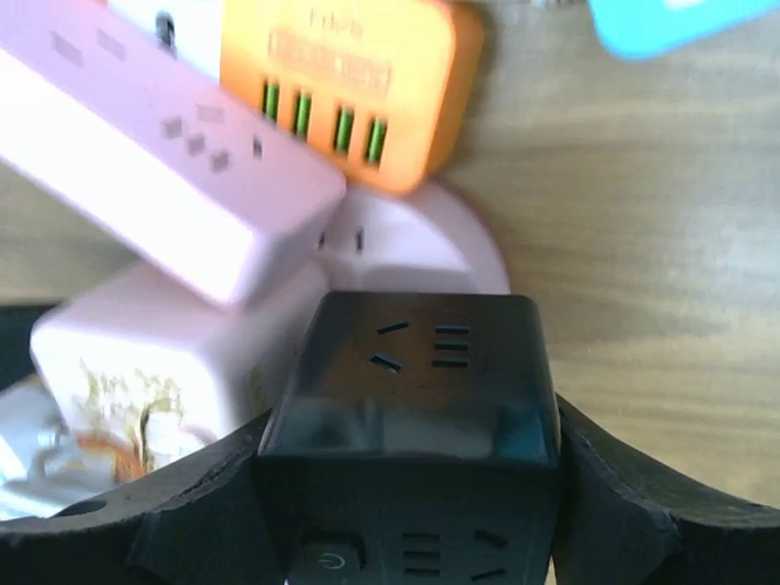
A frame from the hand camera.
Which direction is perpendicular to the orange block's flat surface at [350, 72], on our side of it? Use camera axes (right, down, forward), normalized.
x=-0.32, y=0.43, z=-0.84
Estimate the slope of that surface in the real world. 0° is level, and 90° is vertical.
0 deg
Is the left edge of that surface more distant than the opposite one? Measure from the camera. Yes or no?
yes
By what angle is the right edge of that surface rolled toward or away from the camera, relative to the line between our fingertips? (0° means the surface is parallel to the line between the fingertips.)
toward the camera by 14 deg
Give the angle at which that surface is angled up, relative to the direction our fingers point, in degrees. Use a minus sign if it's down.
20
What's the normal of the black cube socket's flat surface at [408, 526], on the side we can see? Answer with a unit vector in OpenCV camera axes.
x=-0.12, y=0.48, z=-0.87
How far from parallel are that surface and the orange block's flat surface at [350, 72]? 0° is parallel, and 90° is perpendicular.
12 deg
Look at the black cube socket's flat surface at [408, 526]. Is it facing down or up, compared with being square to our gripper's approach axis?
up
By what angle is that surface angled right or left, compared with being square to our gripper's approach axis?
left by 3 deg
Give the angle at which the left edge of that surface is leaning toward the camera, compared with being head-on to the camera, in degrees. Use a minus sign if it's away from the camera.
-8
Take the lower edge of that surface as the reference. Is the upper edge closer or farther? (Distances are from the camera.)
closer
